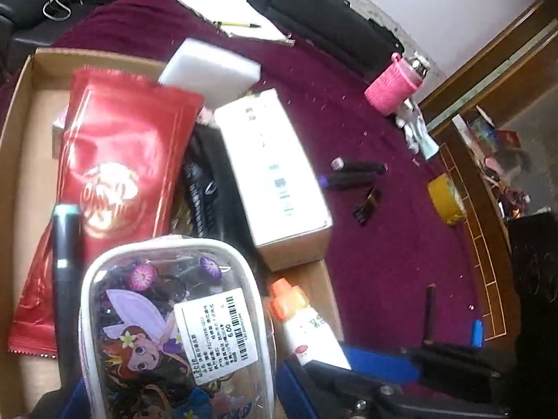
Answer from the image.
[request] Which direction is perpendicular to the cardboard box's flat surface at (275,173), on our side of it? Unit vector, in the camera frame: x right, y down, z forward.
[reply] x=-0.09, y=-0.37, z=-0.92
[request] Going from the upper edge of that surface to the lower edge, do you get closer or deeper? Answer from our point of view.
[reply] closer
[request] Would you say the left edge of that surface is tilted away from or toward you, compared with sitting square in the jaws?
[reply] away
